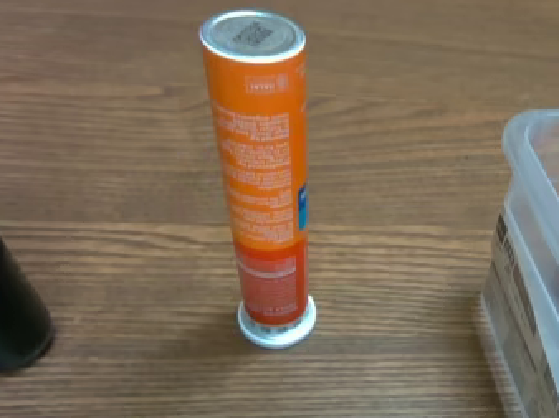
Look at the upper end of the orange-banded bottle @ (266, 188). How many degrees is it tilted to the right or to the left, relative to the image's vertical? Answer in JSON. {"direction": "left", "degrees": 4}
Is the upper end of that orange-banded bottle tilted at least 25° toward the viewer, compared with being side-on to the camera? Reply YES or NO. YES
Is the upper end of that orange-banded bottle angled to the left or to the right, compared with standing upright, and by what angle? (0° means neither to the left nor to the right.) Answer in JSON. {"direction": "right", "degrees": 1}
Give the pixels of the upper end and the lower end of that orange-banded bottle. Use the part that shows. (254, 10) and (277, 348)
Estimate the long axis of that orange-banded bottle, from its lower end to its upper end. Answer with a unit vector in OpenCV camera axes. (-0.02, -0.71, -0.70)
